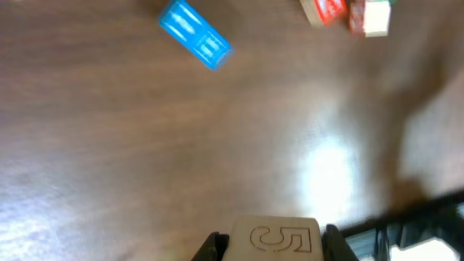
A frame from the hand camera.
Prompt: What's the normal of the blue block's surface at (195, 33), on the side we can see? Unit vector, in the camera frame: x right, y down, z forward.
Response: [0.18, 0.34, -0.92]

